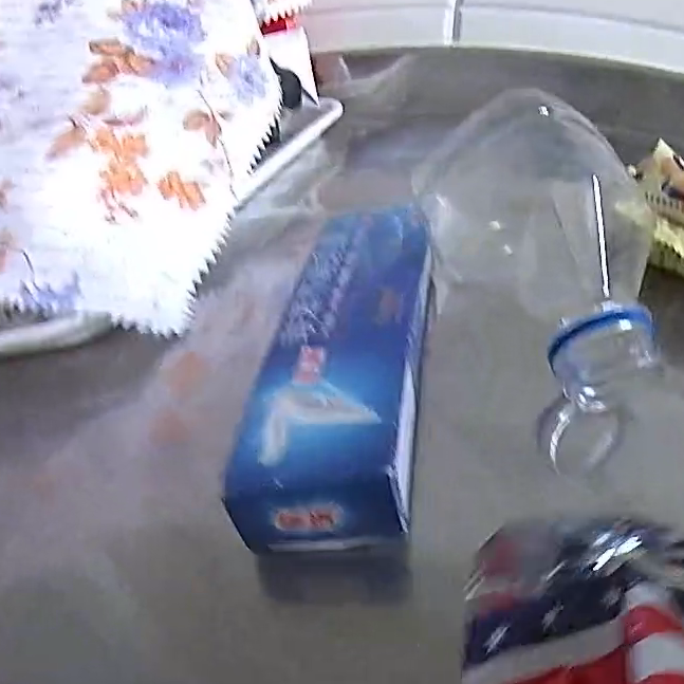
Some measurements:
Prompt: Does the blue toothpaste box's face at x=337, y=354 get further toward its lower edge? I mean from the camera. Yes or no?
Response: No

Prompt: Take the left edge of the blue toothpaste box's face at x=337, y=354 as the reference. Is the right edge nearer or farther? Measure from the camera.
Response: Nearer

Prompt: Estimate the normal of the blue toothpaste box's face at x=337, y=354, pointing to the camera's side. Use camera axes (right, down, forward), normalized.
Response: (-0.23, -0.80, -0.56)

